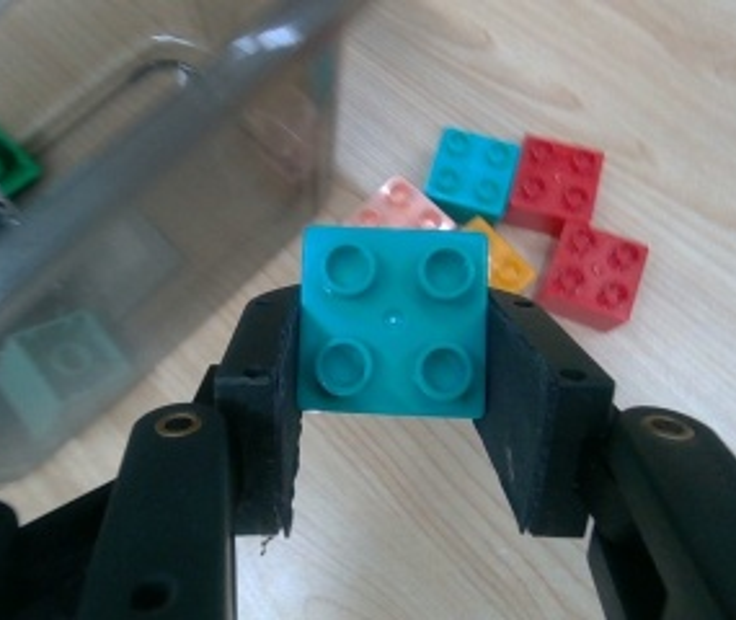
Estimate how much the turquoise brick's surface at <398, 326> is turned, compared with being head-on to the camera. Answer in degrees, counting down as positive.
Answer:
0
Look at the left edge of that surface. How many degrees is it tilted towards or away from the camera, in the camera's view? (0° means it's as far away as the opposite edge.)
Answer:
5 deg towards
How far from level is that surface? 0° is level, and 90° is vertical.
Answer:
13 deg
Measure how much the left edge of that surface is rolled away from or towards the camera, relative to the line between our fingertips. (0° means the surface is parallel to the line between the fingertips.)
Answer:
2 deg away
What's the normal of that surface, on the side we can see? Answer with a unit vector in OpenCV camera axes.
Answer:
x=0.03, y=-0.03, z=-1.00
